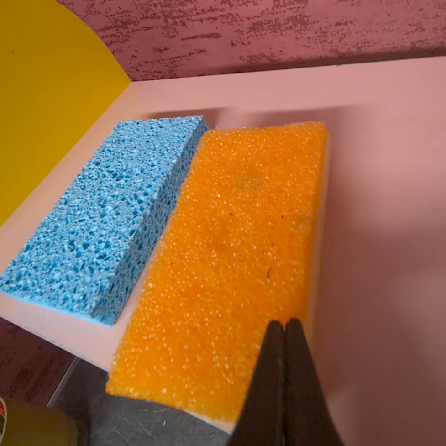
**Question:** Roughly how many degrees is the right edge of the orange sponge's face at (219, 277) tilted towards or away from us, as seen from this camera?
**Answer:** towards us by 27°

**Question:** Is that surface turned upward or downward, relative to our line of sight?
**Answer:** upward

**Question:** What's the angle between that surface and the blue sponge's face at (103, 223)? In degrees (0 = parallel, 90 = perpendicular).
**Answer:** 1°

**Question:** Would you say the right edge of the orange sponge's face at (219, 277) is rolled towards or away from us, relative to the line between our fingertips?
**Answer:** towards us

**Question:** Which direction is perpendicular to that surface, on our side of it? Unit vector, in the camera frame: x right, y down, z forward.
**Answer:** [-0.40, -0.53, -0.74]

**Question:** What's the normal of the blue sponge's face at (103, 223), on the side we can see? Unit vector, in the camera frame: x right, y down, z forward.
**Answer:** [-0.42, -0.52, -0.74]

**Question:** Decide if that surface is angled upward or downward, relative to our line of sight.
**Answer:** upward

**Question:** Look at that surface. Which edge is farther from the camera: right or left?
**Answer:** the left edge

